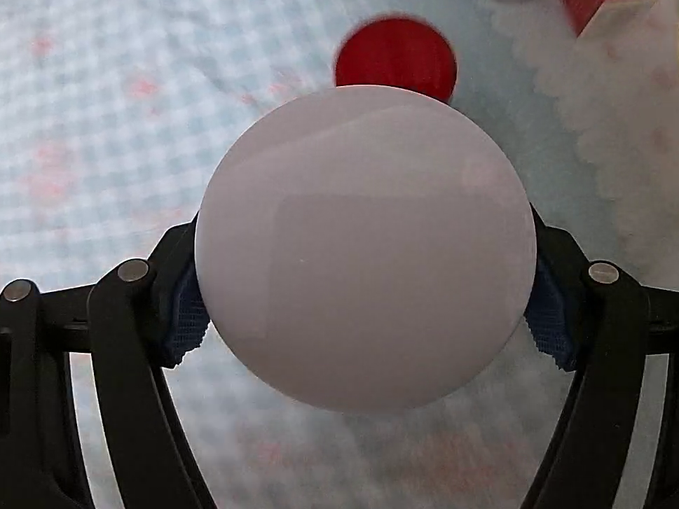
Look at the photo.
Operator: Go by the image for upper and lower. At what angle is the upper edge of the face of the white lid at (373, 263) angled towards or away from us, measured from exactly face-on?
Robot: 5° towards us.
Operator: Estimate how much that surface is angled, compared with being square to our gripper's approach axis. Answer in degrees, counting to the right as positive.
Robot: -1
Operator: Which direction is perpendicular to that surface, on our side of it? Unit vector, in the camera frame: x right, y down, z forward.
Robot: (-0.07, 0.07, -1.00)
